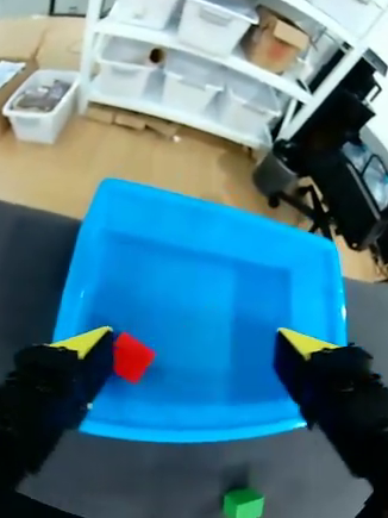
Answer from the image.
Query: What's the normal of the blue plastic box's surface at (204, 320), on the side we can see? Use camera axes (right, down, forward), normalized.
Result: (0.34, -0.31, -0.89)
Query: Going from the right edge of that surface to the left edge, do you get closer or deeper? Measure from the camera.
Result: Closer
